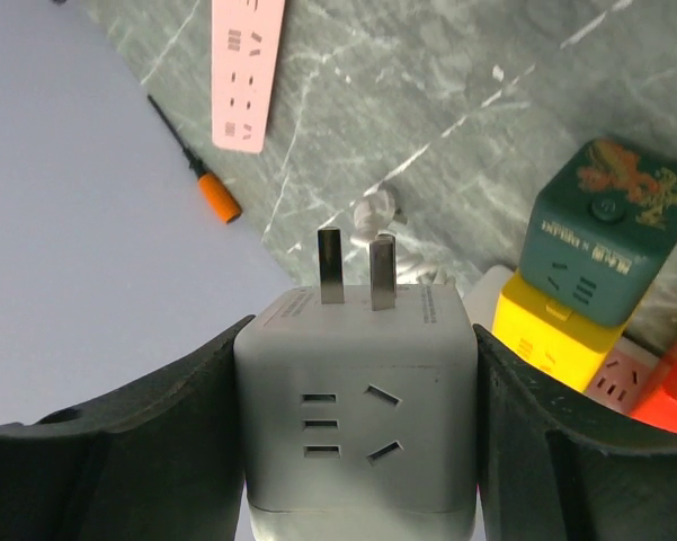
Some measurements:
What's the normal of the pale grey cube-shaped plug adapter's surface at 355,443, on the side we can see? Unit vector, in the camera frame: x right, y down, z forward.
x=-0.16, y=0.16, z=-0.97
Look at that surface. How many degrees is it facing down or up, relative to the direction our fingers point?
41 degrees up
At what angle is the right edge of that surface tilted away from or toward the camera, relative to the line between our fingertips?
3 degrees toward
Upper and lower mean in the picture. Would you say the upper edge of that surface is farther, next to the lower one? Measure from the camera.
Nope
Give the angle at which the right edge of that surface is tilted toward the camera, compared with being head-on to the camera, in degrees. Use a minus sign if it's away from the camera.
8
